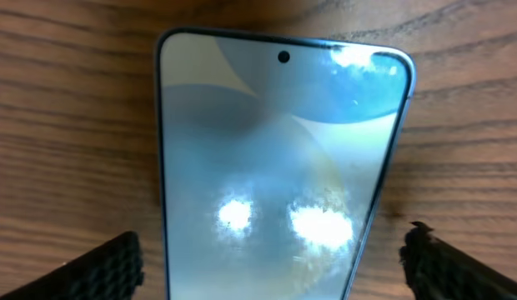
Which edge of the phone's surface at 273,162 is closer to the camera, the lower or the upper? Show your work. Normal (right, down, forward): x=-0.09, y=0.37, z=-0.92
Result: The upper edge.
